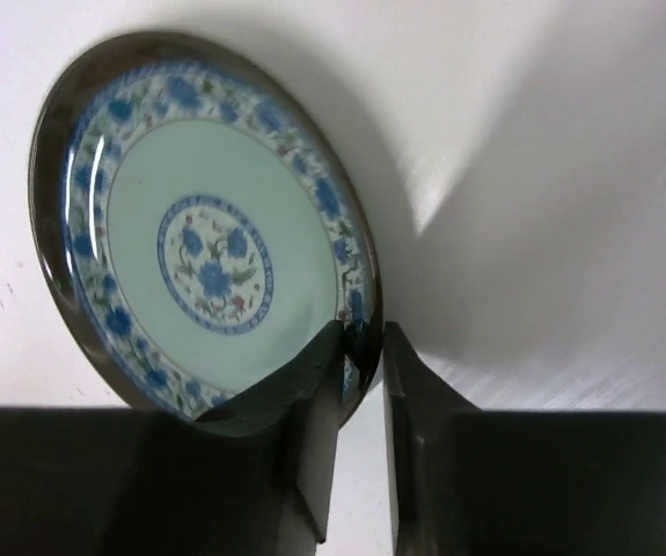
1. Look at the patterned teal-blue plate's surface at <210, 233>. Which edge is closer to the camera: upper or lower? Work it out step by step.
Normal (right, down, forward): [-0.46, 0.33, -0.83]
Result: the upper edge
